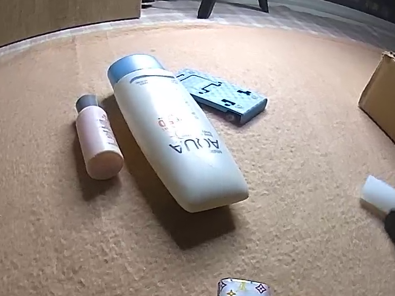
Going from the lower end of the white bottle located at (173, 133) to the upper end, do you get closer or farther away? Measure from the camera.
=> farther away
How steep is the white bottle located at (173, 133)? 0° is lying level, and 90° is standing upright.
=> 4 degrees
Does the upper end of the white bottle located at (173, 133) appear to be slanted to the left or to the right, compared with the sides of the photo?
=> left
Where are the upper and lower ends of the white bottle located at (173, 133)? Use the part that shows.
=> (124, 55) and (222, 213)
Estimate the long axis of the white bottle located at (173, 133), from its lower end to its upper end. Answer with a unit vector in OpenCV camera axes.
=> (-0.43, -0.67, 0.61)
